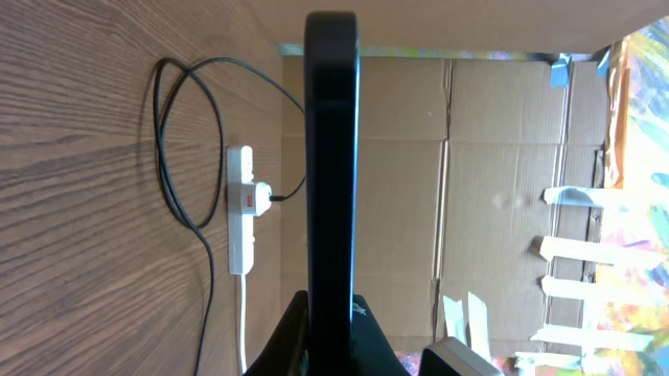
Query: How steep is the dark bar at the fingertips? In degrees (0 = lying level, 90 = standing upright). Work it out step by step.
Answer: Ends: lower (331, 375); upper (331, 11)
Axis, upper to lower (right, down, forward): [0.00, 0.95, 0.32]
Up: [1.00, 0.03, -0.05]
Result: 0°
